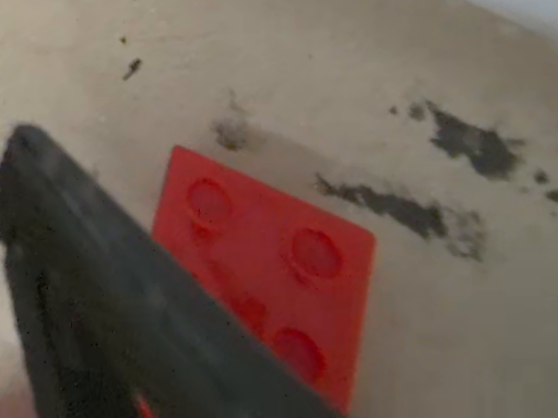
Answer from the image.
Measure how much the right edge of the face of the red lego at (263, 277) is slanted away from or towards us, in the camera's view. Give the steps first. Normal (right, down, forward): (0.07, -0.13, -0.99)
Result: Away from us by 3°.
